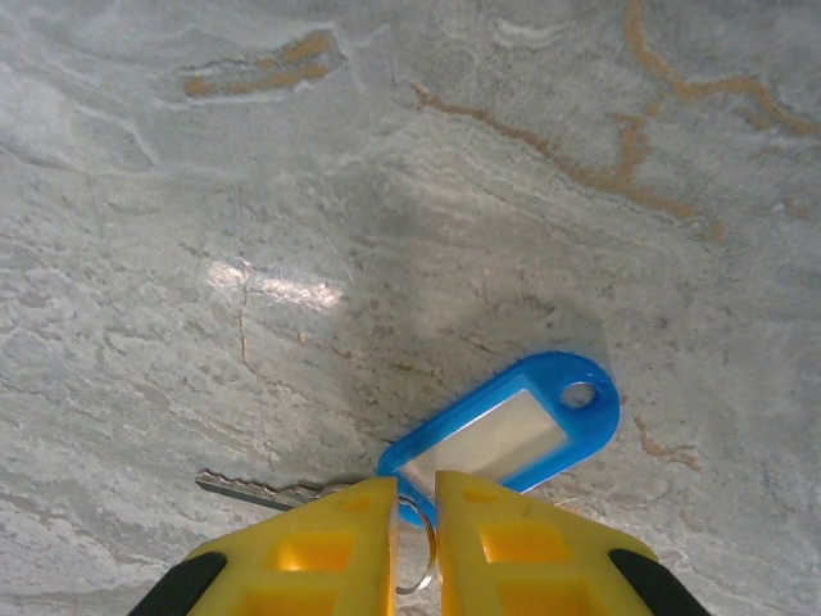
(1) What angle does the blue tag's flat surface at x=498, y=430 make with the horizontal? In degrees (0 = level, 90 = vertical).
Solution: 0 degrees
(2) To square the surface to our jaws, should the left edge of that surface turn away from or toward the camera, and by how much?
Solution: Turn it 8 degrees toward the camera
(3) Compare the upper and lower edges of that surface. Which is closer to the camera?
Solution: Upper
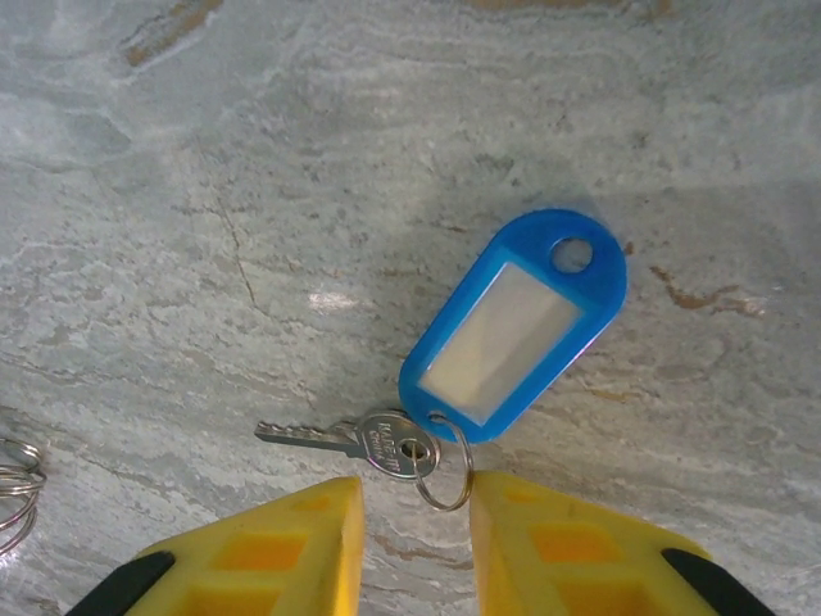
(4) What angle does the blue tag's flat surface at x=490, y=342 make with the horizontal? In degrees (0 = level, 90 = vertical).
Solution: 5 degrees
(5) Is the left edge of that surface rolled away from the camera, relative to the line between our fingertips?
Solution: Yes
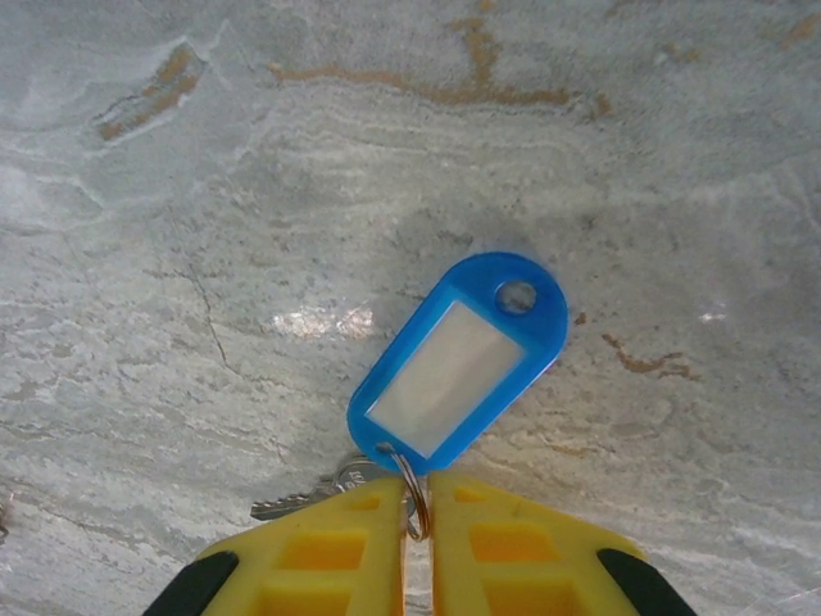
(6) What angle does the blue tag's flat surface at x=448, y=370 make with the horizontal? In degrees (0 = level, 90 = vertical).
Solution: 2 degrees
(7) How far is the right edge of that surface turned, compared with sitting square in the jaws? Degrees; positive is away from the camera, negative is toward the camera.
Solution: -14
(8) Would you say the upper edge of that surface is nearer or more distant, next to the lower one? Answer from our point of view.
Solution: Nearer
